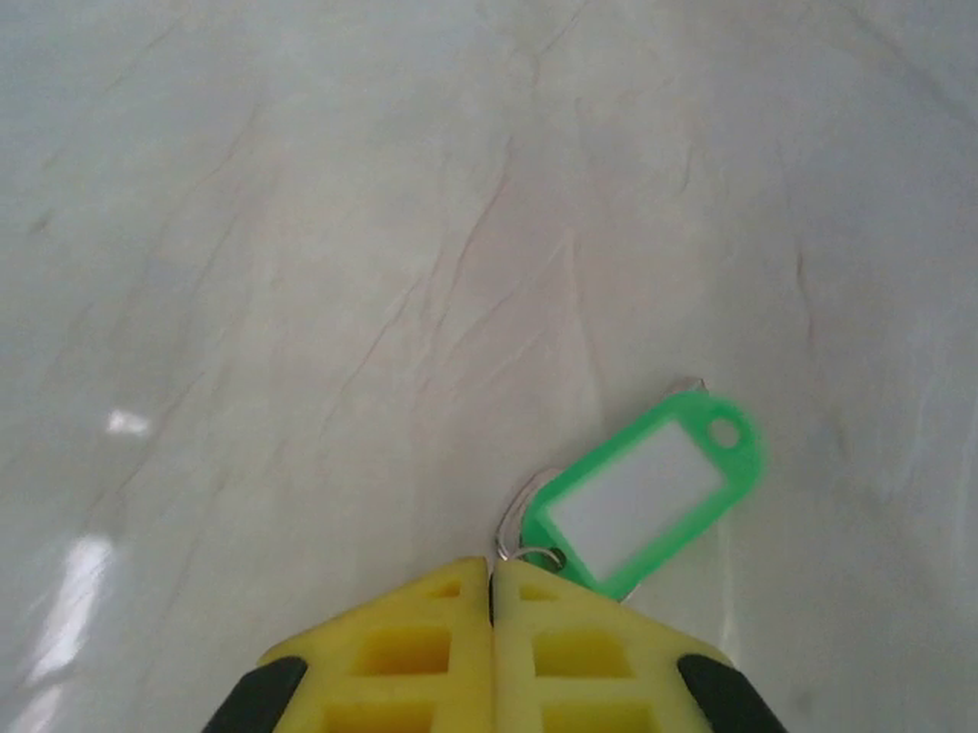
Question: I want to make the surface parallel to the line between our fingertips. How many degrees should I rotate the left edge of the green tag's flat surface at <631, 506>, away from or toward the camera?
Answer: turn it 10 degrees away from the camera

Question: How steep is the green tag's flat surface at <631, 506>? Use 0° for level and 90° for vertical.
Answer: 1 degree

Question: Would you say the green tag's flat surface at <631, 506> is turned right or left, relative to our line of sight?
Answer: right

